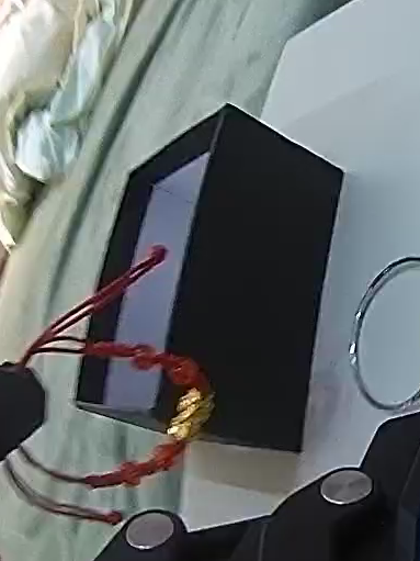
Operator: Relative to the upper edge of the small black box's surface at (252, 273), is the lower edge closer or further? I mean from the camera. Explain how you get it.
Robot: Normal (right, down, forward): [0.47, -0.13, -0.88]
Result: Closer.
